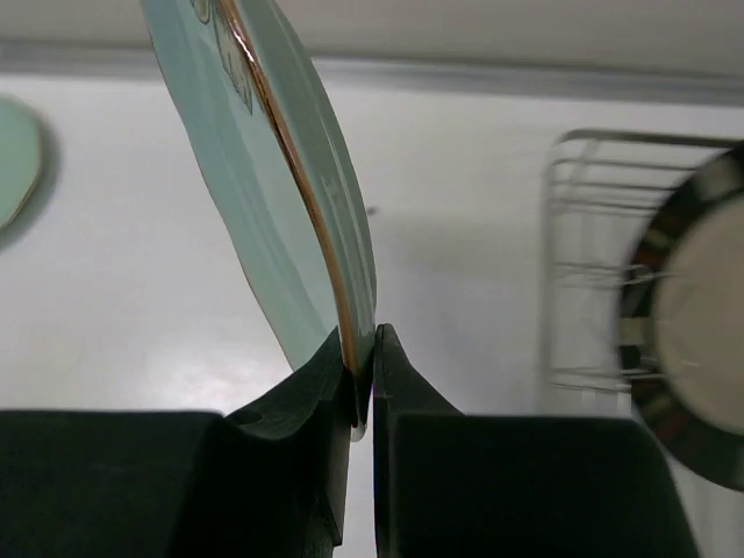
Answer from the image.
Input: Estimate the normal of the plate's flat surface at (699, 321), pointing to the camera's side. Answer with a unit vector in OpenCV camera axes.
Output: [-0.81, -0.18, -0.55]
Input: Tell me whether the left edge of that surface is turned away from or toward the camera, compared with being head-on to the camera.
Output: Away from the camera
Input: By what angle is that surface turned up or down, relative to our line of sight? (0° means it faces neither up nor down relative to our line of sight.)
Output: 7 degrees up
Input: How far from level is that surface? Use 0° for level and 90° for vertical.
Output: 50 degrees
